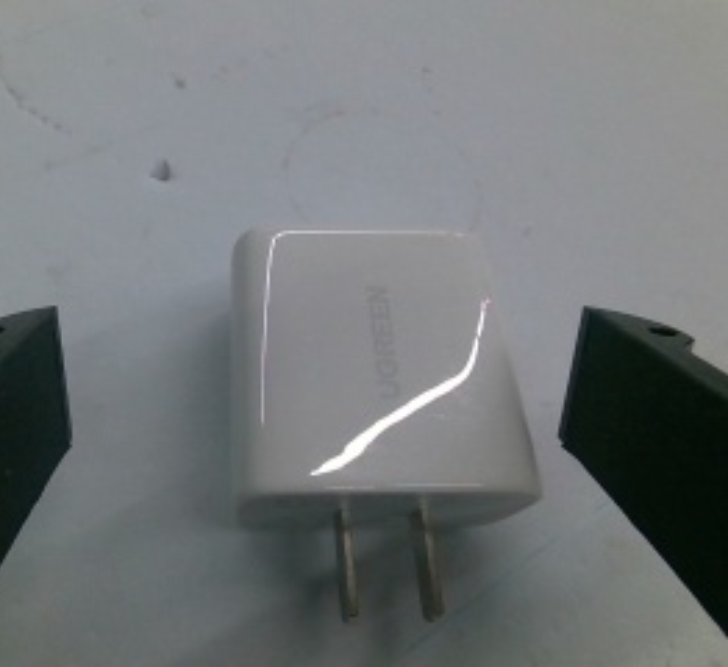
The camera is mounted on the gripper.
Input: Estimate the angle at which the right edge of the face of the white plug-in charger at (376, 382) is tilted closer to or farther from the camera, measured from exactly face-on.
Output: Farther by 15 degrees.
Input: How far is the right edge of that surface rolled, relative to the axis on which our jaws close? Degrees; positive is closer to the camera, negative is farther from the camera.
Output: -4
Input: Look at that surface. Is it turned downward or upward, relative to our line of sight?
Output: Up.
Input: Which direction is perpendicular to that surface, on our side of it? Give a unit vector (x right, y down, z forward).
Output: x=0.21, y=-0.47, z=-0.86
